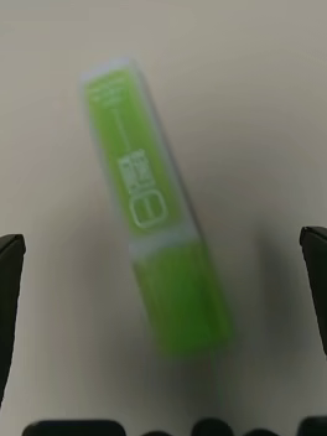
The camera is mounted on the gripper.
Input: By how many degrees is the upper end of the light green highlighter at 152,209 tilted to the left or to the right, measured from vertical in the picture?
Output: left by 19°
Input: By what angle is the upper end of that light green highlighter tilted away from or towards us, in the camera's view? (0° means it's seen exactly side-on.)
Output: away by 17°
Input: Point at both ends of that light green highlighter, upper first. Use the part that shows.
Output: 104,65 and 200,352
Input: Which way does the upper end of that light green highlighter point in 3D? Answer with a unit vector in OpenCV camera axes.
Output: [-0.31, -0.92, 0.24]
